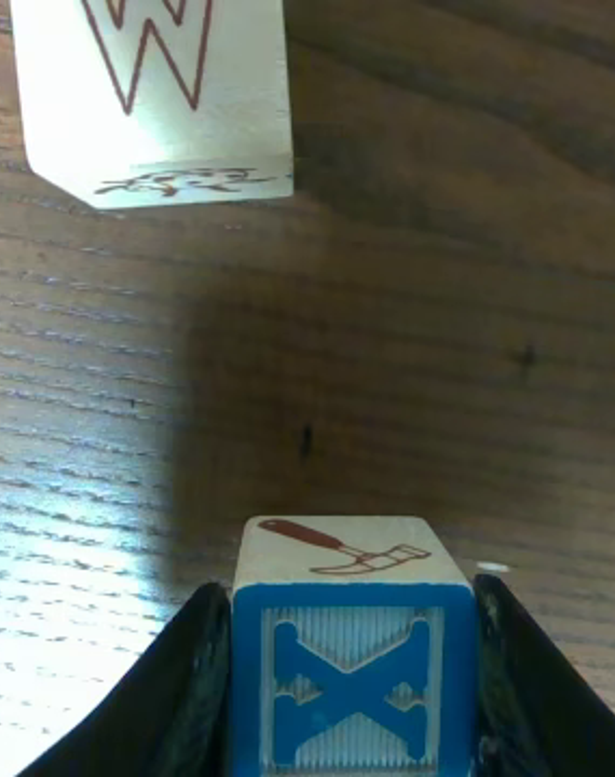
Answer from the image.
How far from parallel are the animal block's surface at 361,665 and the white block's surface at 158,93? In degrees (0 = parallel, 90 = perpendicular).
11°

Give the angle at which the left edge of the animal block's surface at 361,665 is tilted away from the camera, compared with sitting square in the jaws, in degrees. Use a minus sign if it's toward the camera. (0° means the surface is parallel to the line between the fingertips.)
-6

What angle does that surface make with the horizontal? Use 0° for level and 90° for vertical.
10°

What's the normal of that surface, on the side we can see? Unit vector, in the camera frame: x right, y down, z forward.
(0.06, -0.08, -0.99)

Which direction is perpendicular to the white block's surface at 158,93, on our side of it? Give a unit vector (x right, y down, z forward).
(0.03, 0.10, -0.99)

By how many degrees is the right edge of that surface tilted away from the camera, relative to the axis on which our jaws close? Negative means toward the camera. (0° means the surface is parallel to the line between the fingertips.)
5

